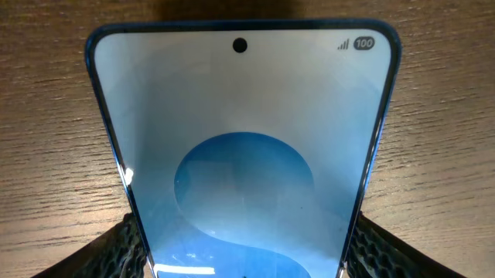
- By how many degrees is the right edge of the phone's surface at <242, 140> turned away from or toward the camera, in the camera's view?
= 2 deg toward the camera
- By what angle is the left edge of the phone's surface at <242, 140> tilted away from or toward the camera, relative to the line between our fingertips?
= 1 deg away from the camera
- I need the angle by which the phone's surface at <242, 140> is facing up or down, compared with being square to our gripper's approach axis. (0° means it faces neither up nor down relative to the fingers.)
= 0 deg
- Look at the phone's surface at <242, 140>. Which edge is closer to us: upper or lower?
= the upper edge
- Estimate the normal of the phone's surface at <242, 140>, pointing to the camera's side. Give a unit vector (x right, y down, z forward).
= (-0.02, 0.43, -0.90)
